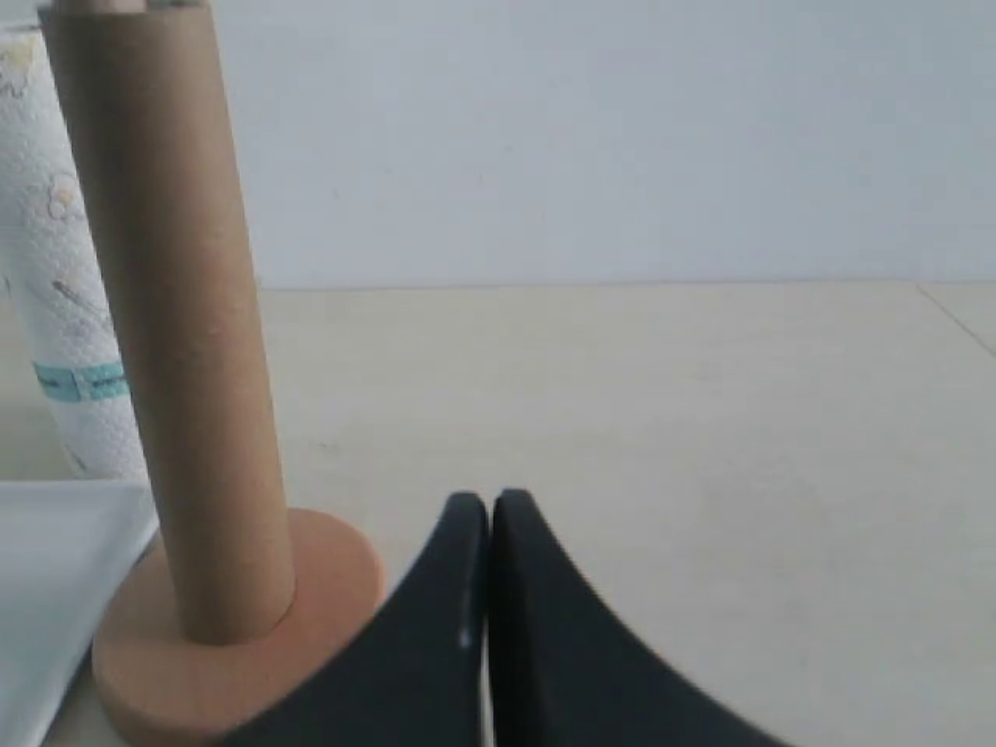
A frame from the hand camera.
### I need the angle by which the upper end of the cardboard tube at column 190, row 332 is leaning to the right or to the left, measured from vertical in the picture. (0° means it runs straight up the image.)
10° left

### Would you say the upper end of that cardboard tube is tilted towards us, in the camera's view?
yes

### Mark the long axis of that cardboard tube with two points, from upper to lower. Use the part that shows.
column 130, row 6 and column 244, row 640

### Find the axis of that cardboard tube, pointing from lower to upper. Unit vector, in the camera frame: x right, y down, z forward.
[0.03, -0.86, -0.51]

